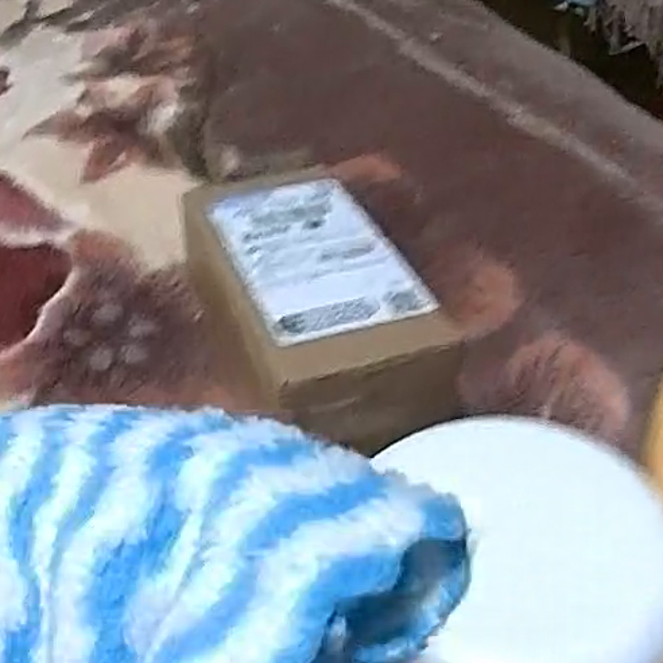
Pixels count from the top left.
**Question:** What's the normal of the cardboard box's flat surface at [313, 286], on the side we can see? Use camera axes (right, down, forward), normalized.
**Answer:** (-0.01, -0.77, -0.64)

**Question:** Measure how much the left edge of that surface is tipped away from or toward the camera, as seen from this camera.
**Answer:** 3° away

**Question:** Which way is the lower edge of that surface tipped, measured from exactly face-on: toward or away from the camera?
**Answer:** toward

